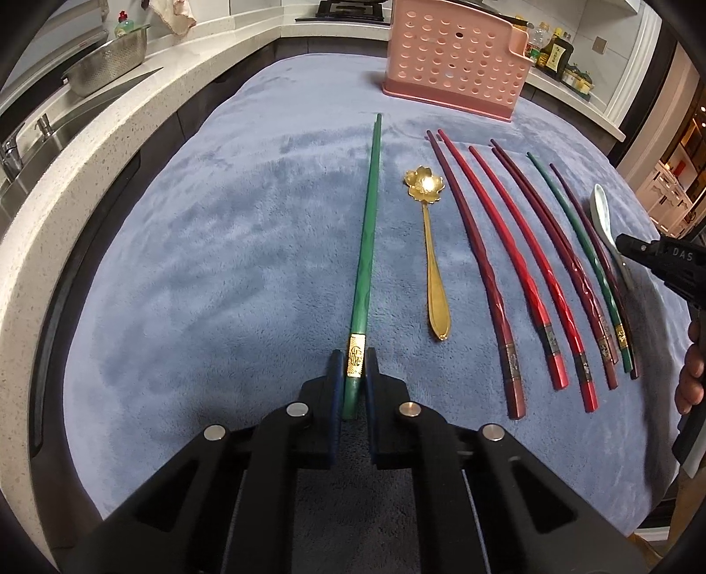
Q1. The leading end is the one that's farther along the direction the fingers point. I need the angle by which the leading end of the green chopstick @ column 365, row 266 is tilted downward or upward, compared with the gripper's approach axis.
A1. 46° up.

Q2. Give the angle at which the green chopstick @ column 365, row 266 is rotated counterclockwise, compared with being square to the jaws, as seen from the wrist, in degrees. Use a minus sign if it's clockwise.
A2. -8

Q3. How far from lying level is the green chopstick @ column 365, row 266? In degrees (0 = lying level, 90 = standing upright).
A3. 1°.

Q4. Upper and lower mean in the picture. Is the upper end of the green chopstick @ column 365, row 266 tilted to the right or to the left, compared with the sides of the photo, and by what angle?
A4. 6° right.

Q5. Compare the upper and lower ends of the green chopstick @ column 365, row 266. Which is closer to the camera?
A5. Lower.

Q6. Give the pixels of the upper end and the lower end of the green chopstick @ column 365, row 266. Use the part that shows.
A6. column 378, row 113 and column 349, row 419

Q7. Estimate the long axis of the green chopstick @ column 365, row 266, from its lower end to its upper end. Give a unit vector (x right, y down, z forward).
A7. x=0.10, y=-0.87, z=0.48

